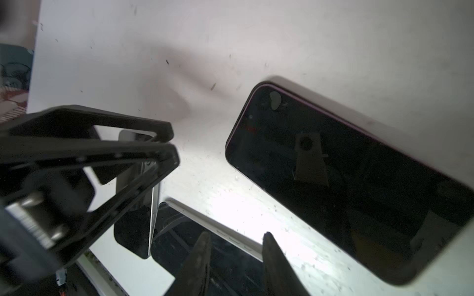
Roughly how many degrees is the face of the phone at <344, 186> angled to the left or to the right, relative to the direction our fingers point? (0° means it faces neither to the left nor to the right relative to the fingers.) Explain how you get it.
Normal (right, down, forward): (-0.39, 0.03, -0.92)
Fingers: (-0.01, -0.46, 0.89)
Result: To the left by 26°
